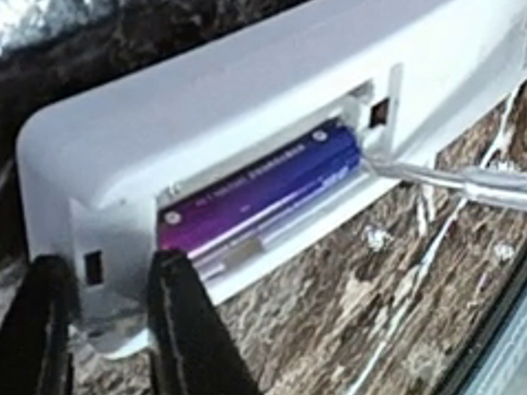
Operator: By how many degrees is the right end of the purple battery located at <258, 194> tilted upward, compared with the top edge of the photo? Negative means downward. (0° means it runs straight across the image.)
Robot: 27
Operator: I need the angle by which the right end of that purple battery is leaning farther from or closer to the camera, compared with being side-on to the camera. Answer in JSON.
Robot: {"direction": "farther", "degrees": 34}
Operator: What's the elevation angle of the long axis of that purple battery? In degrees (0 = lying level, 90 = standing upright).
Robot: 6 deg
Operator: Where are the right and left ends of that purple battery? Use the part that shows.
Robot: <356, 140> and <157, 243>
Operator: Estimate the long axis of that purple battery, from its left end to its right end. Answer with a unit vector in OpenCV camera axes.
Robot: x=0.74, y=-0.38, z=0.56
